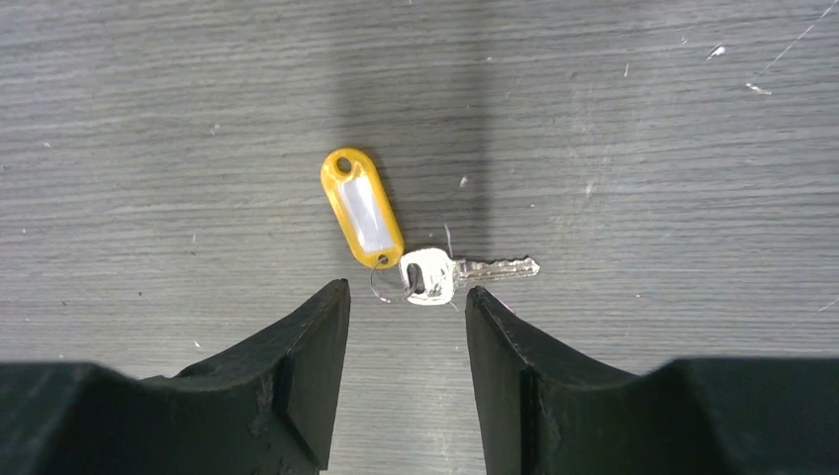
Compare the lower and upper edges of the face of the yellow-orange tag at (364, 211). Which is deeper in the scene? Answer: lower
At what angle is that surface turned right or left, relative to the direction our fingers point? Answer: 11° left
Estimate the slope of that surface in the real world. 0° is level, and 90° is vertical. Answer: 4°
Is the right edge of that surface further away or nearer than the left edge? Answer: nearer
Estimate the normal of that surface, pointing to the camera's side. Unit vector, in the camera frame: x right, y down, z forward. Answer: (-0.16, 0.39, -0.91)
